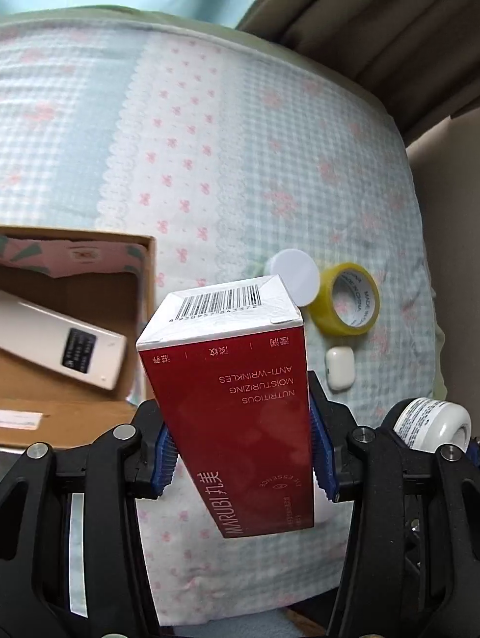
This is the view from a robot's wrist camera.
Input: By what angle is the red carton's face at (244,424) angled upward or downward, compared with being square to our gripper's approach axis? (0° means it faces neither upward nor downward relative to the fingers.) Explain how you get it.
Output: Normal (right, down, forward): (-0.02, 0.39, -0.92)
Fingers: (0.01, -0.30, 0.95)
Result: Down by 5 deg
